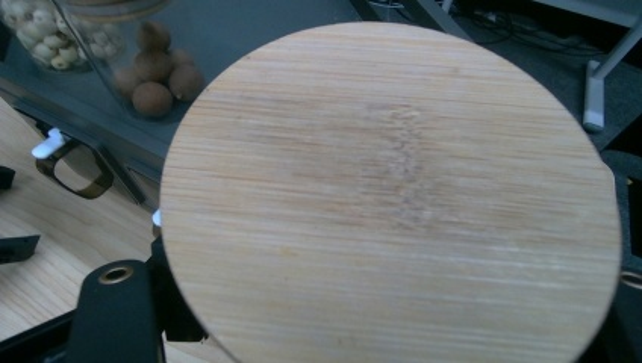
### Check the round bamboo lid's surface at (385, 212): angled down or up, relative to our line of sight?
Up.

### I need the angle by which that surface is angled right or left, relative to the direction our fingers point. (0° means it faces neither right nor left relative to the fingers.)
2° left.

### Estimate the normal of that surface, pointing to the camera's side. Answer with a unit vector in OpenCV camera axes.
(-0.02, -0.34, -0.94)

